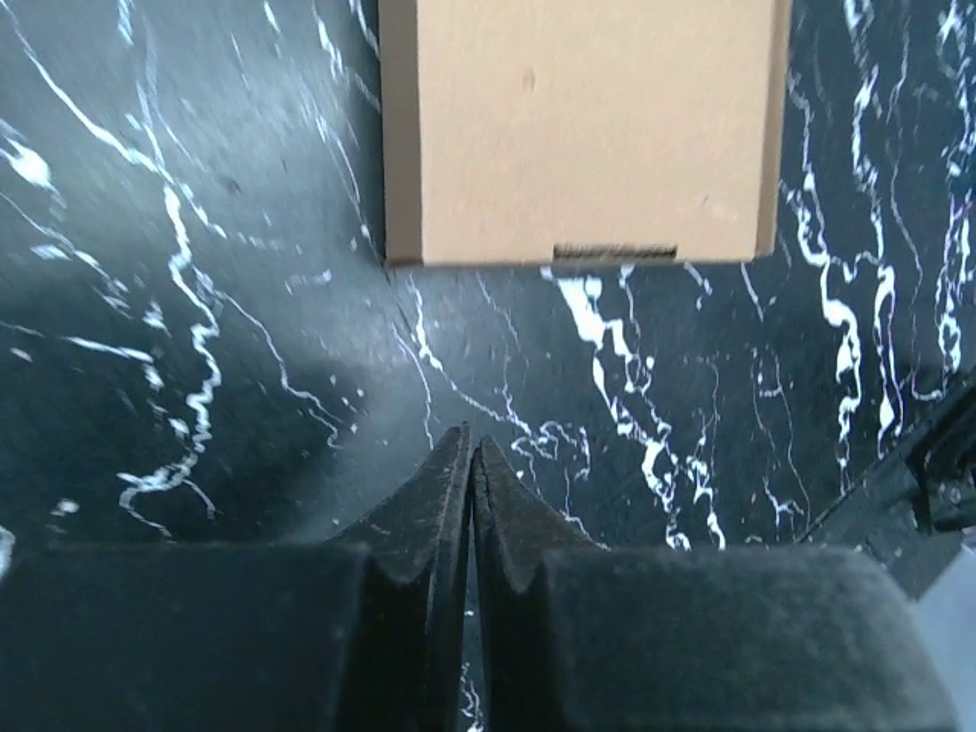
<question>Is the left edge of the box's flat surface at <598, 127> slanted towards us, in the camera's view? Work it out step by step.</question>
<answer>Normal (right, down, forward): (0.51, 0.16, -0.85)
Result: Yes</answer>
